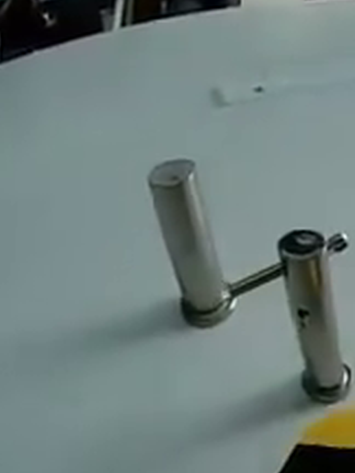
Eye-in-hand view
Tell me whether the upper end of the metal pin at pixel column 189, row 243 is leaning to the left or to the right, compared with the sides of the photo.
to the left
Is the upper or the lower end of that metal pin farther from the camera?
the lower end
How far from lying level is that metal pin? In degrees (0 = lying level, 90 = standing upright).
88°
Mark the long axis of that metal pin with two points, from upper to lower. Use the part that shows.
column 172, row 160 and column 213, row 325
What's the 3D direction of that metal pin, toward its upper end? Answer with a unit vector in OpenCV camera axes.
[-0.22, -0.81, -0.54]
